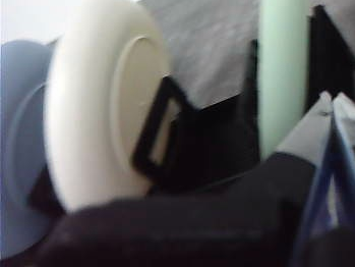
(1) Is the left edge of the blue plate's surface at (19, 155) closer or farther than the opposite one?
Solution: closer
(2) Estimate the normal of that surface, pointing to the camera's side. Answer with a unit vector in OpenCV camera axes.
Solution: x=0.93, y=0.05, z=-0.36
